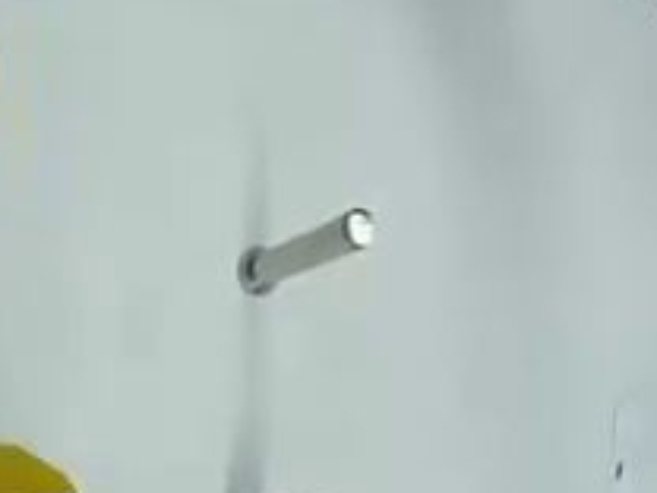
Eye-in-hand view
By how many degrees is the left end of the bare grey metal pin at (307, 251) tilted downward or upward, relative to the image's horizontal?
23° down

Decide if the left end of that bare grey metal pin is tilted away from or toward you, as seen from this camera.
away

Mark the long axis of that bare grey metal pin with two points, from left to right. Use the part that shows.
(239, 279) and (373, 222)

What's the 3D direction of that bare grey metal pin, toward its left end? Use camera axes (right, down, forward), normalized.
(-0.63, 0.23, 0.74)

